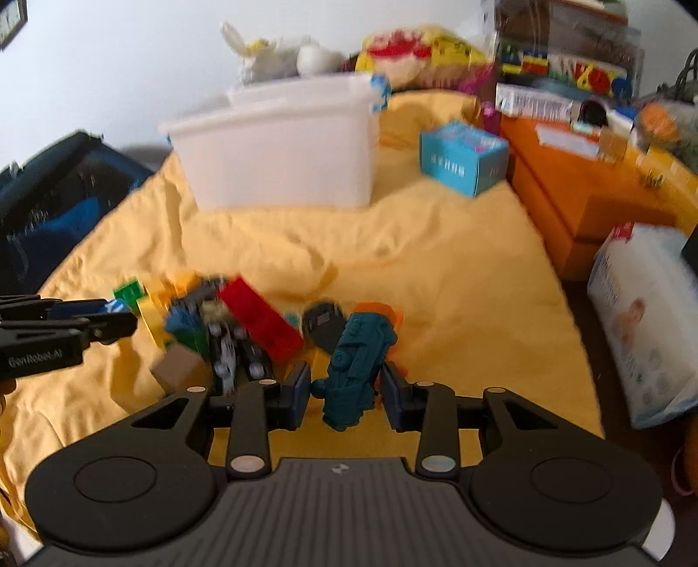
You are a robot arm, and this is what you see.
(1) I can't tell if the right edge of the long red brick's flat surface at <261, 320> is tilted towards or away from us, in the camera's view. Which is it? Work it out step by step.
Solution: Normal (right, down, forward): x=-0.14, y=-0.43, z=-0.89
Result: Towards
